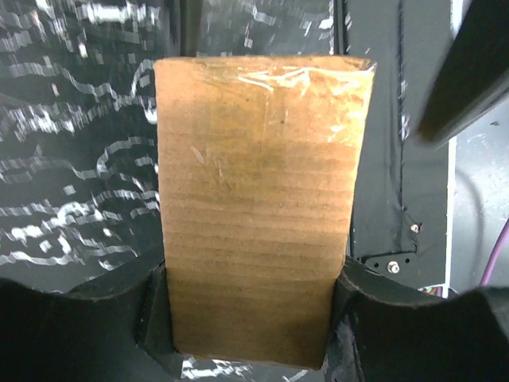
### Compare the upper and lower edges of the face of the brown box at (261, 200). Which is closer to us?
upper

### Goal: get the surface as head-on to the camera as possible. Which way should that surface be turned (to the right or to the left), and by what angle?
turn it 4 deg right

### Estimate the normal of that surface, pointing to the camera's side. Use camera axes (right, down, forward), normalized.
(-0.09, 0.33, -0.94)

